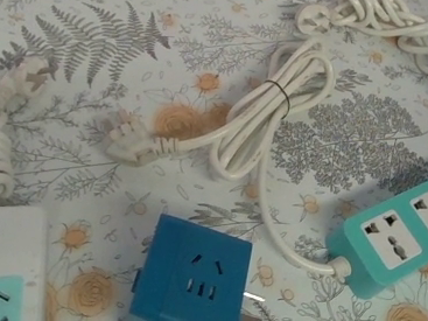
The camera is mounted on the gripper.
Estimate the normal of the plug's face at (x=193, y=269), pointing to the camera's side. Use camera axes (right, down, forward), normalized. (0.22, -0.49, -0.84)
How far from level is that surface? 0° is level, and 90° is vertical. 1°.
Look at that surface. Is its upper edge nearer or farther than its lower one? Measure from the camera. Farther.
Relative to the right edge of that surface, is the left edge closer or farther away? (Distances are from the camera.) Closer.
